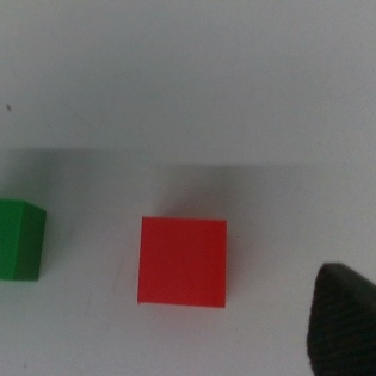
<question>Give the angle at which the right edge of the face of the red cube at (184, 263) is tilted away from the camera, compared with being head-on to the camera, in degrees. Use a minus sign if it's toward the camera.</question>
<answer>-4</answer>
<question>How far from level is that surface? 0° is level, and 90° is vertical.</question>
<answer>3°</answer>
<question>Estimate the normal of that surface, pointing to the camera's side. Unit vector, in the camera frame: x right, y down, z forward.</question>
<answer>(-0.06, -0.20, -0.98)</answer>
